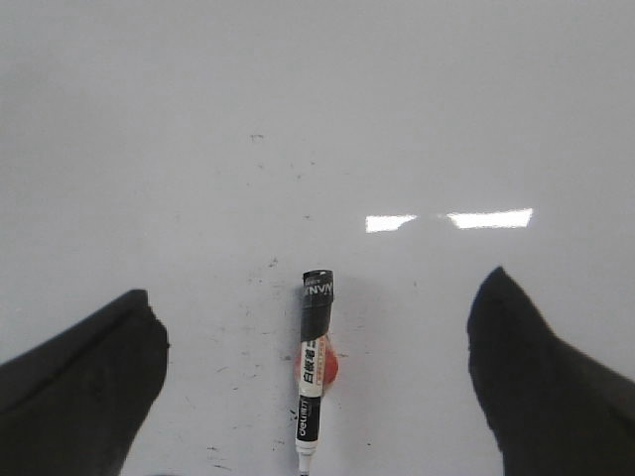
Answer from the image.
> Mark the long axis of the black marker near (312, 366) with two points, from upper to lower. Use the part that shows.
(320, 269) and (303, 475)
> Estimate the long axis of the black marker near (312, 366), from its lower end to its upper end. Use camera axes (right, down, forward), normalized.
[0.08, -1.00, 0.00]
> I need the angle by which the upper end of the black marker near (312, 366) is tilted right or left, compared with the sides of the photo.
5° right.
